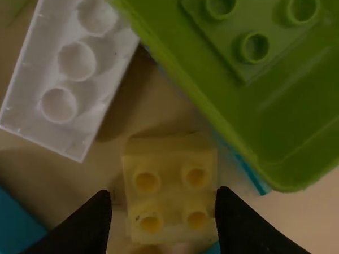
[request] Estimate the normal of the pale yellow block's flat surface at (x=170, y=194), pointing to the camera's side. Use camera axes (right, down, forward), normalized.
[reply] [0.03, 0.19, -0.98]
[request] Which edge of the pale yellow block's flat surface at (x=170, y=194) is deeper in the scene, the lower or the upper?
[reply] lower
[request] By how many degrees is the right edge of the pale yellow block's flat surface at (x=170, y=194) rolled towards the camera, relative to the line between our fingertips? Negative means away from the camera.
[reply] 0
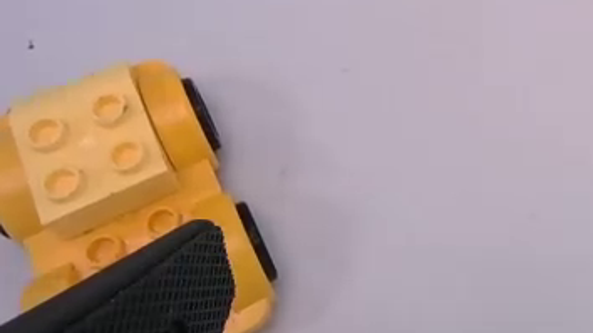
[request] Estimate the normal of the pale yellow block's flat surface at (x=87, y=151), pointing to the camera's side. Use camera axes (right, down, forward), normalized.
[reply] [-0.03, -0.27, -0.96]
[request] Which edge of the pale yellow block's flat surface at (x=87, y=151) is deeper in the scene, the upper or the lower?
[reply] upper
